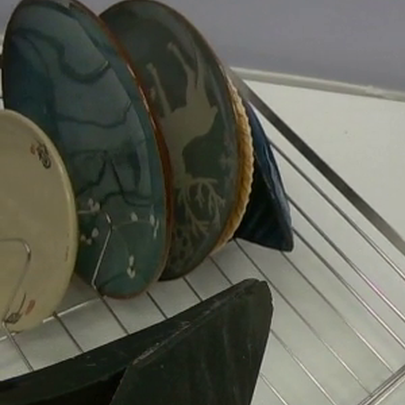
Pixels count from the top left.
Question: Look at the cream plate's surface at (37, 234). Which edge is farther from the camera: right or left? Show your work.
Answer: Normal (right, down, forward): x=-0.71, y=-0.01, z=-0.71
Result: Left

